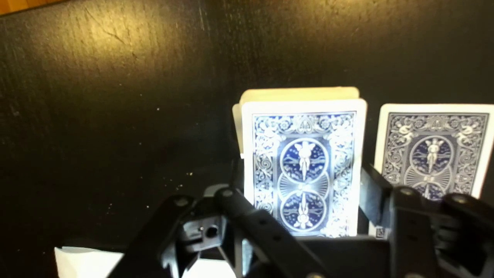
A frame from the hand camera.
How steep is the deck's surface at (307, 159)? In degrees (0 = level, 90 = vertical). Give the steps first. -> Normal (right, down, forward): (-0.09, 0.22, -0.97)
Up: (-0.08, 0.24, -0.97)
Result: 1°.
